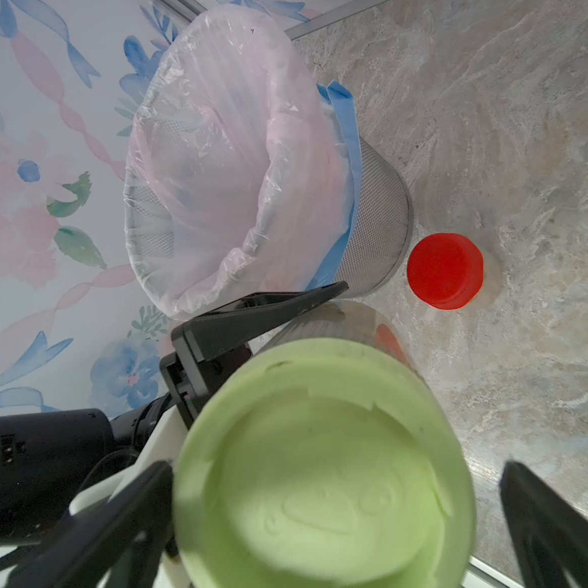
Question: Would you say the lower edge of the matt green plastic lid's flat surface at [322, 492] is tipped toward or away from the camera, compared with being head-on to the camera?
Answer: Away

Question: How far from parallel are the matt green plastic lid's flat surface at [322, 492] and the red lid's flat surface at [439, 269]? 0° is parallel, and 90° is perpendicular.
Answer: 31 degrees

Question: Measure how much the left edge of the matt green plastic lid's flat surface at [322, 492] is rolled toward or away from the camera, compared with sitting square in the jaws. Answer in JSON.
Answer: {"direction": "away", "degrees": 3}

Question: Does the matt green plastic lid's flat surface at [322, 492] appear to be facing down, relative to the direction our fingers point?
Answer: No

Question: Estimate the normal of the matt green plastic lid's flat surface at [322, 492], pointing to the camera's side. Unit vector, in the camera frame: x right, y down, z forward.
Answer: [-0.20, 0.12, -0.97]

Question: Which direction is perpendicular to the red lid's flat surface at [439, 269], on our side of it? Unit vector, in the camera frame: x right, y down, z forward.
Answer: [-0.67, 0.00, -0.75]

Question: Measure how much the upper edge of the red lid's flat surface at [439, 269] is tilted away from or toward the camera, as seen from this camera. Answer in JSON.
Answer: {"direction": "away", "degrees": 3}

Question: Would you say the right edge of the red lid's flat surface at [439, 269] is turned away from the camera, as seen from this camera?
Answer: No

